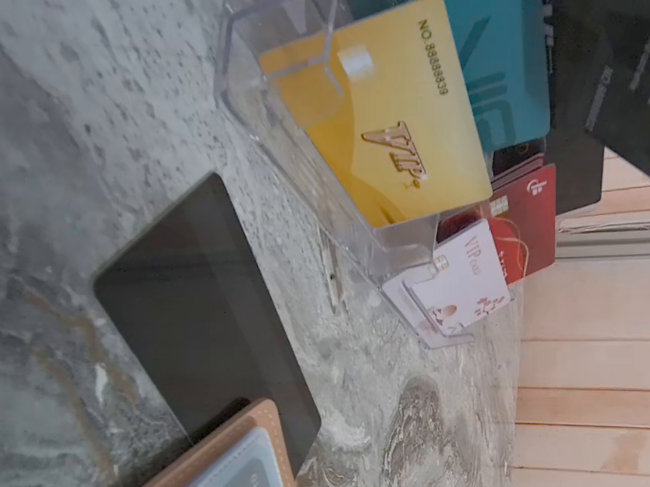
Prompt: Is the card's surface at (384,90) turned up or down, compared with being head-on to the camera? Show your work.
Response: Normal (right, down, forward): (-0.02, 0.74, -0.67)
Result: Down

